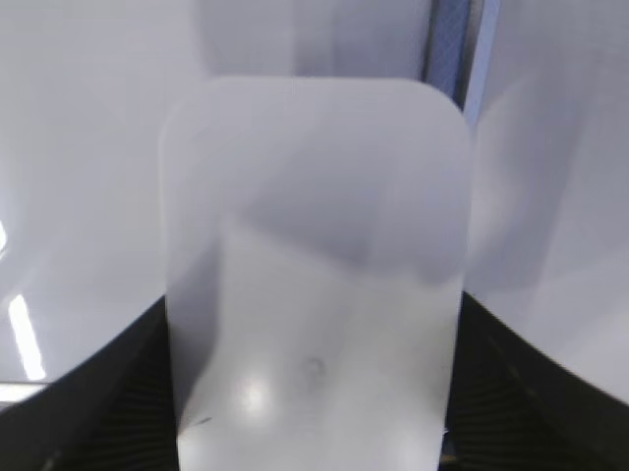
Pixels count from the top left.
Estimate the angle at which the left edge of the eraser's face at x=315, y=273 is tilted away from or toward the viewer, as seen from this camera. 2 degrees toward the viewer
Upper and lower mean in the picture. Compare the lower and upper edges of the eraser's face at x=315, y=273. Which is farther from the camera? The lower edge
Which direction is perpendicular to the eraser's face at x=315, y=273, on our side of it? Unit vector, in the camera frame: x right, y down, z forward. [0.03, 0.23, -0.97]
